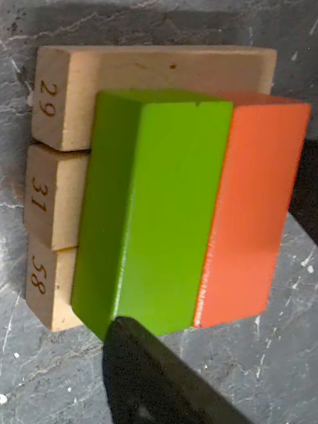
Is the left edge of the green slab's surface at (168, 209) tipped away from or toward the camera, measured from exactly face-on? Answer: toward
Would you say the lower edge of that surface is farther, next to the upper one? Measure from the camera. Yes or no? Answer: yes
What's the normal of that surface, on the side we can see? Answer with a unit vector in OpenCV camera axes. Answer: [0.70, 0.37, -0.61]
